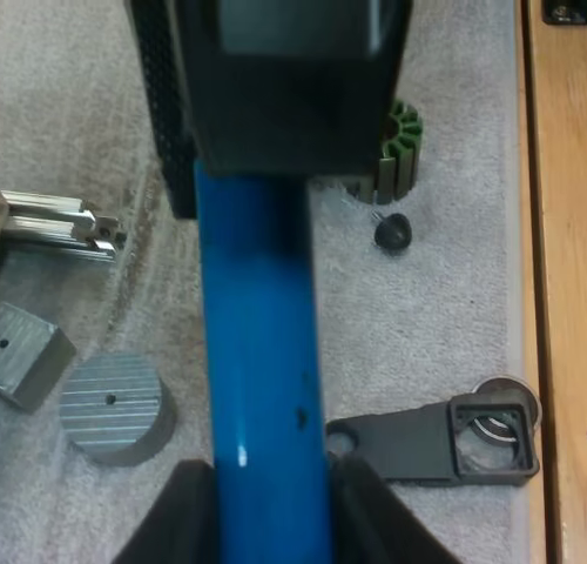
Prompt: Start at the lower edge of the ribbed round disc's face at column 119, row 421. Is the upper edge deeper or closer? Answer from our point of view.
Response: deeper

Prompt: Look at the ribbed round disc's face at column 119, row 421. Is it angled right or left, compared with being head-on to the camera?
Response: left

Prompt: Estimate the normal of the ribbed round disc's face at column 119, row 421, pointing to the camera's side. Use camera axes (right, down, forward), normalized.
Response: x=-0.08, y=-0.46, z=-0.88

